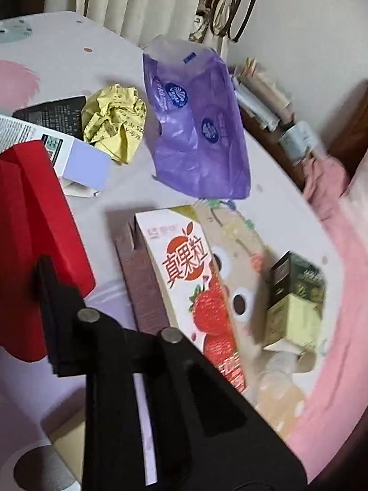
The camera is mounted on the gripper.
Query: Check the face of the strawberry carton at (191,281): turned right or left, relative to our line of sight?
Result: Right.
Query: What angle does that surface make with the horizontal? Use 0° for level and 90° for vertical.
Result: 1°.
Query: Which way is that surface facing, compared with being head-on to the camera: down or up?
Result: Up.
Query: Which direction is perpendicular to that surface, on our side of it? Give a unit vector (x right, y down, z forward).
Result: x=0.52, y=-0.42, z=-0.74
